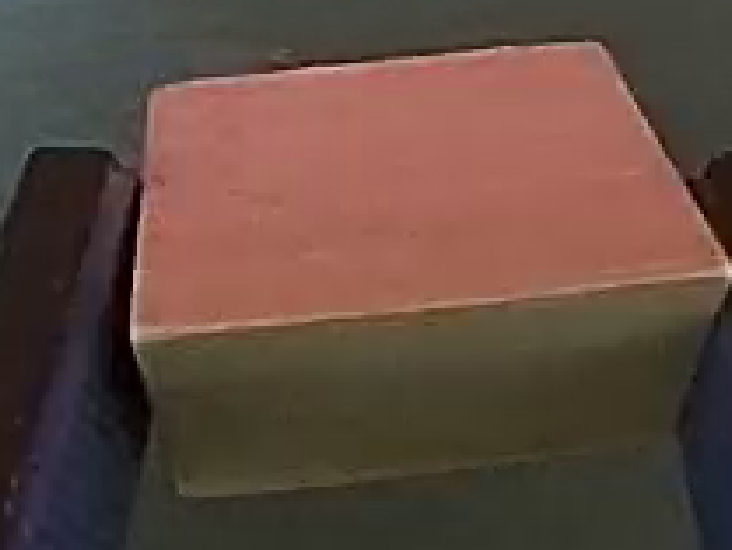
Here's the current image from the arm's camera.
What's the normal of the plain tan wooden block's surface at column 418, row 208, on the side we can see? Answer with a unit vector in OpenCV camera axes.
(-0.06, -0.84, -0.53)
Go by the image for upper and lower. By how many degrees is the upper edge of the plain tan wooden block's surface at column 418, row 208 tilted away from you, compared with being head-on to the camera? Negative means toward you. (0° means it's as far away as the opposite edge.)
59
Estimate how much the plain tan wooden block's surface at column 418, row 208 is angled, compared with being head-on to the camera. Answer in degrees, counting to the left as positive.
6
